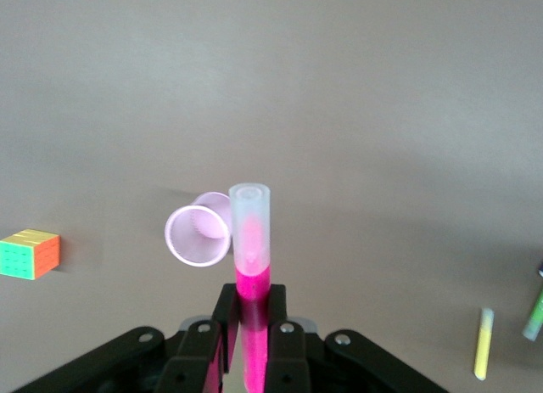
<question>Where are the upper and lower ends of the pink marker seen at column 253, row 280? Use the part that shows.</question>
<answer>column 251, row 183 and column 255, row 392</answer>
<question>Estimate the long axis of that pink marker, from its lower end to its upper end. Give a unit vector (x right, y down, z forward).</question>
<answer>(0.00, -0.94, -0.33)</answer>
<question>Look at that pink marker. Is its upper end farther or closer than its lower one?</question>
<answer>closer</answer>
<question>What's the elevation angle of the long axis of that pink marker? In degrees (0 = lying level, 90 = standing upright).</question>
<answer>5 degrees</answer>
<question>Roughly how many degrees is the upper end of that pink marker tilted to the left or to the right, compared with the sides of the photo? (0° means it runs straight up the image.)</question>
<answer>1 degree left</answer>
